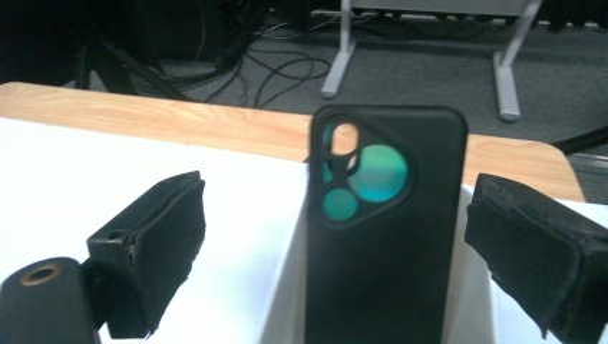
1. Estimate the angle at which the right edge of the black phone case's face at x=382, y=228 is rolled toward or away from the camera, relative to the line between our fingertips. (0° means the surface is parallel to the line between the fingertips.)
Toward by 7°.
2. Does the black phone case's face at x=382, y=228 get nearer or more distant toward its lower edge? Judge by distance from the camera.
More distant.
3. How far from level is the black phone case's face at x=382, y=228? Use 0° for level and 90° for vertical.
52°.
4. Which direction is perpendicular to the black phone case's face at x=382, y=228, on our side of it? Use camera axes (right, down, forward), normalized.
[-0.12, 0.20, -0.97]
